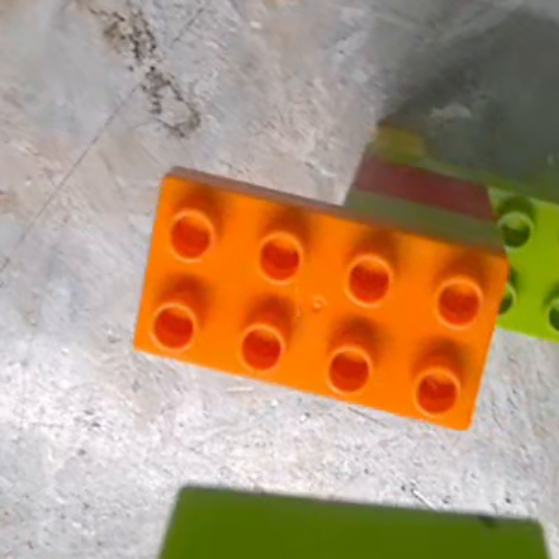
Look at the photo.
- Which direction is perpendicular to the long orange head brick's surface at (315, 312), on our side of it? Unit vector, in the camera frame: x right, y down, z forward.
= (-0.02, 0.30, -0.96)
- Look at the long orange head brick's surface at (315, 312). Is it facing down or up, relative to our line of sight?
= Down
